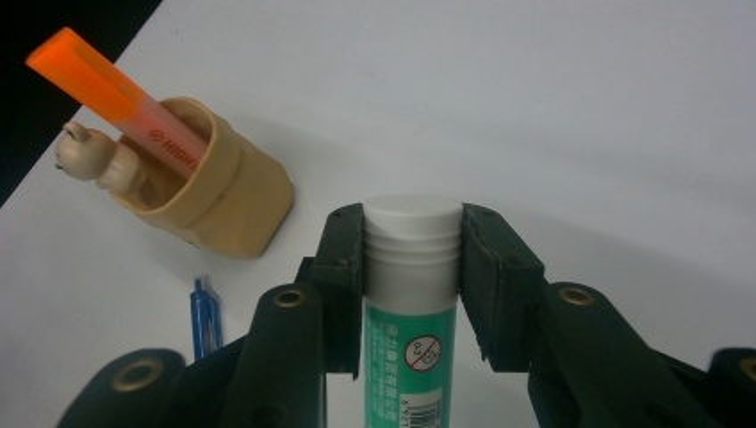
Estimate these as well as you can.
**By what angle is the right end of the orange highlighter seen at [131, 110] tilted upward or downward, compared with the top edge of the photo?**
38° downward

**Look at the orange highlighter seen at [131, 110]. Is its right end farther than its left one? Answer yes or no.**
yes

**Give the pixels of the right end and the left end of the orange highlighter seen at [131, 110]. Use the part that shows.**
[200, 164] and [44, 43]

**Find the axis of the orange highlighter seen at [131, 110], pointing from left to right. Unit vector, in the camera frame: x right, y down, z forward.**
[0.39, 0.48, 0.79]

